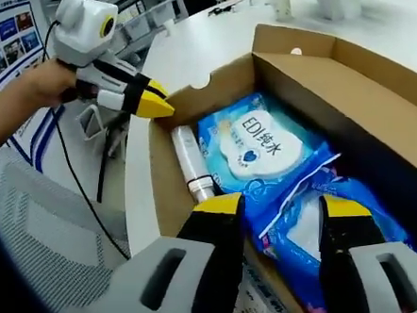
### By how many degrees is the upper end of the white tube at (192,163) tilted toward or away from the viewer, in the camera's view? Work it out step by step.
Ends: upper (179,126); lower (207,199)
Axis, lower to upper (right, down, forward): (-0.33, -0.75, 0.57)
Result: 36 deg away.

